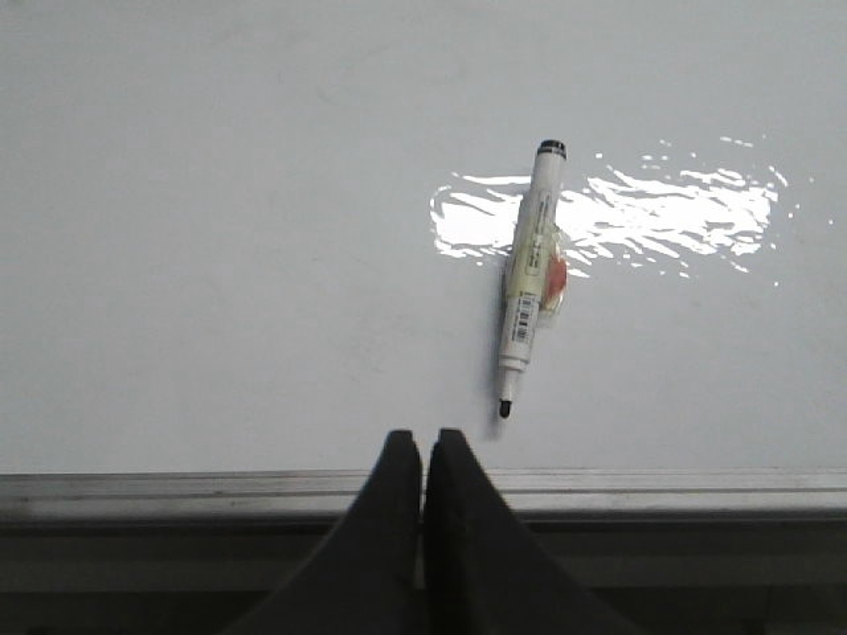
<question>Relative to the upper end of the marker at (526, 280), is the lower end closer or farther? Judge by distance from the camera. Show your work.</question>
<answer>Ends: lower (503, 417); upper (550, 139)
Axis, upper to lower (right, down, forward): x=-0.21, y=0.94, z=-0.27
Result: Closer.</answer>
